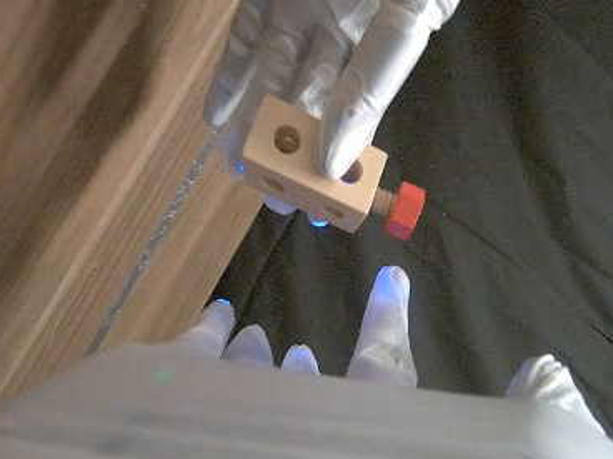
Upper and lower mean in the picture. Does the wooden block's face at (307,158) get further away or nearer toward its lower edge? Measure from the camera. Nearer.
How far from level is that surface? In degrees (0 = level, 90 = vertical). 90°.
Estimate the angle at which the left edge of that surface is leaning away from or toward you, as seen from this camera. 2° toward me.
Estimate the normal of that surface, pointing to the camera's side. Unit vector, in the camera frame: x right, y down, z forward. [0.02, -0.31, -0.95]
